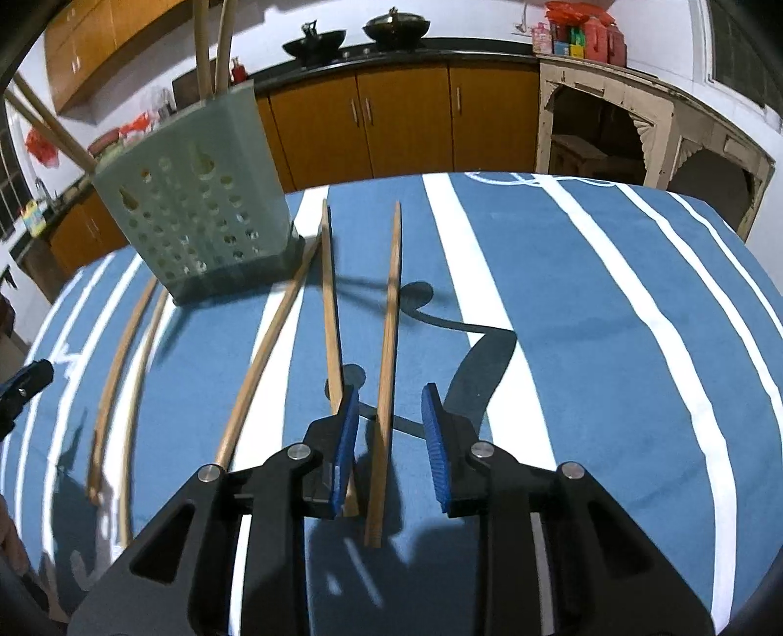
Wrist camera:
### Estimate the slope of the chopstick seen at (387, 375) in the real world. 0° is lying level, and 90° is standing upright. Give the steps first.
Ends: upper (400, 201); lower (373, 547)
Axis, lower to upper (right, down, forward): [0.06, -0.77, 0.64]
Up: [-0.11, -0.64, -0.76]
Result: 0 degrees

